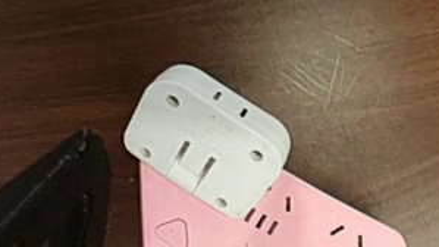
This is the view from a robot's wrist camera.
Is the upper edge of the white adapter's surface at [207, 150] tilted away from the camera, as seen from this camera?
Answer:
No.
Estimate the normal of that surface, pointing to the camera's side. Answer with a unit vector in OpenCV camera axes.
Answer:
(-0.37, 0.52, -0.77)
